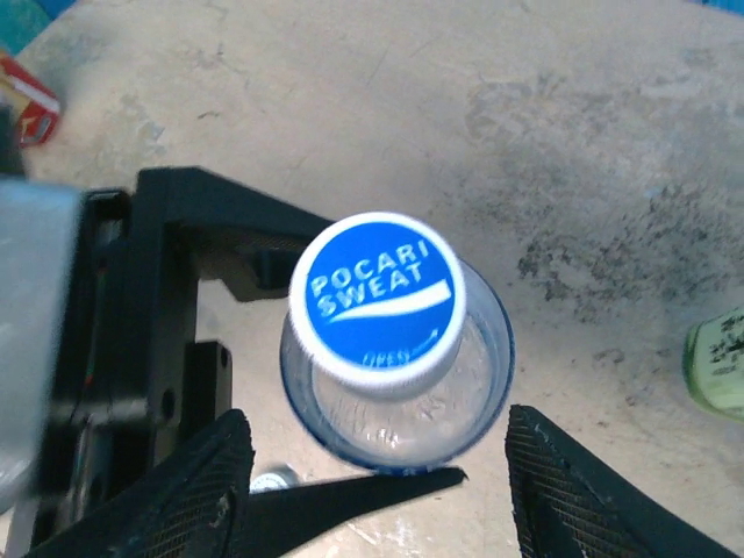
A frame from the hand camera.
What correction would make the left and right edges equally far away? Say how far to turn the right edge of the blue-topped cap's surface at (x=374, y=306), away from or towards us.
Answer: turn it towards us by 1 deg
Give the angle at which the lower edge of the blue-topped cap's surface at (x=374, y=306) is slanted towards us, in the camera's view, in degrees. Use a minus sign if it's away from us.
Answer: 14
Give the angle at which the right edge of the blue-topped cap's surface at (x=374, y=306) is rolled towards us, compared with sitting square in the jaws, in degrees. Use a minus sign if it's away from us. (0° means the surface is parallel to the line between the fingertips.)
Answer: -2
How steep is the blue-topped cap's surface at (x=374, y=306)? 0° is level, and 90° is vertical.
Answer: 7 deg
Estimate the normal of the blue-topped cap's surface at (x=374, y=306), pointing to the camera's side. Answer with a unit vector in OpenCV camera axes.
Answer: x=0.01, y=-0.30, z=-0.95
